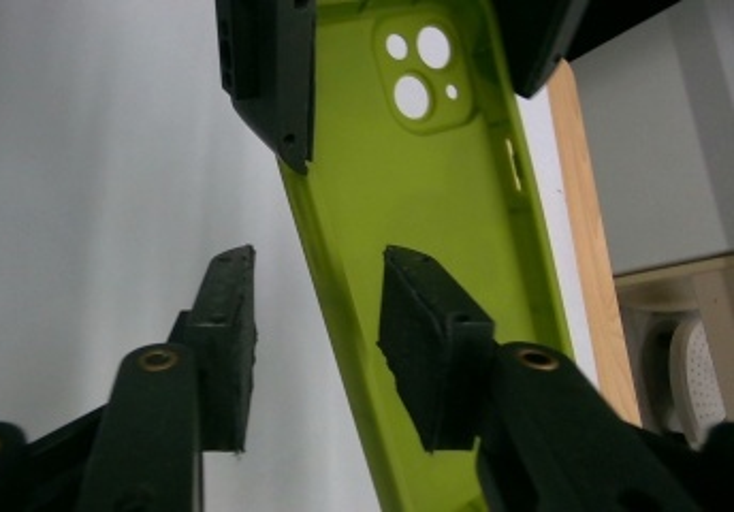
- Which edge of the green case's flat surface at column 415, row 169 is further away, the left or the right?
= right
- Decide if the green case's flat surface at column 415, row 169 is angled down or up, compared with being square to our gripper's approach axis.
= up
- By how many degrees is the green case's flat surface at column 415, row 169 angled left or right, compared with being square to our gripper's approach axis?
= right by 22°
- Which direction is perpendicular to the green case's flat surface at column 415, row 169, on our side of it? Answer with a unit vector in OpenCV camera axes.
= [0.52, -0.03, -0.85]
